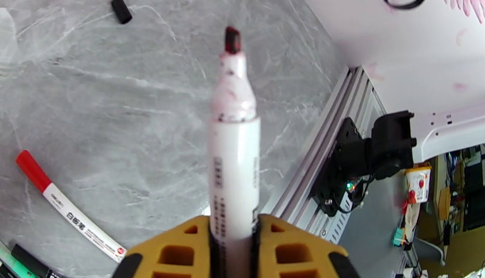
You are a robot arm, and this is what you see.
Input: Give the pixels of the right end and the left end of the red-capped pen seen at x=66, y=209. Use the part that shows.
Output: x=123, y=257 and x=19, y=153
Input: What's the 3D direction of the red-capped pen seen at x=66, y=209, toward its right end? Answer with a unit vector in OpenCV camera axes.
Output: (0.66, 0.68, 0.32)
